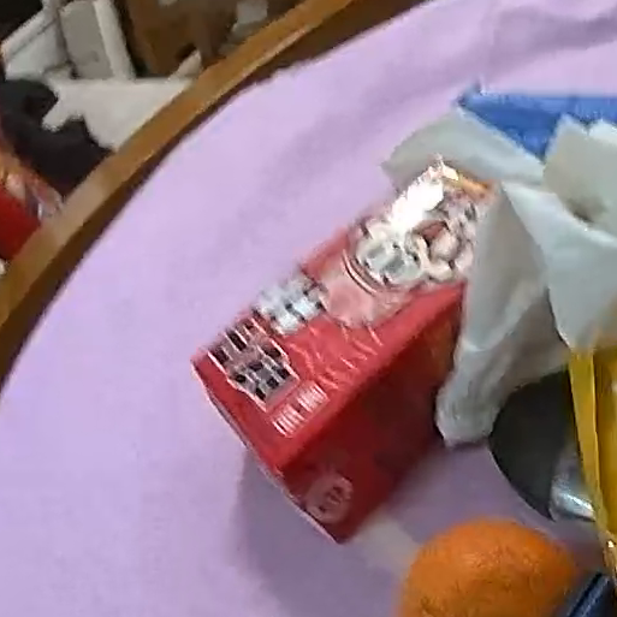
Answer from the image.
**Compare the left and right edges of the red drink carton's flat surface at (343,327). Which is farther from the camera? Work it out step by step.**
Normal (right, down, forward): x=-0.38, y=-0.68, z=-0.63
Result: left

